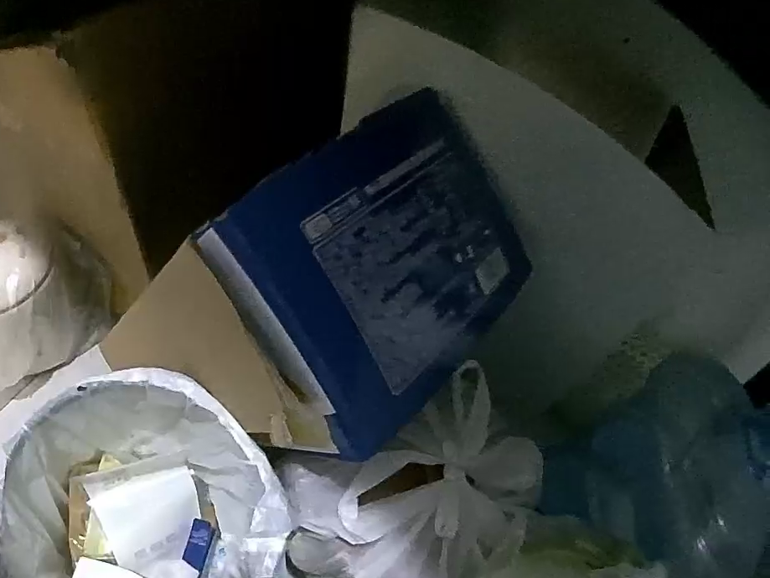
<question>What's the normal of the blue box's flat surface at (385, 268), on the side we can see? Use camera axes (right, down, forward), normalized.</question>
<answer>[0.64, -0.14, -0.75]</answer>
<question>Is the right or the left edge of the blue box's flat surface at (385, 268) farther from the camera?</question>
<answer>the right edge</answer>
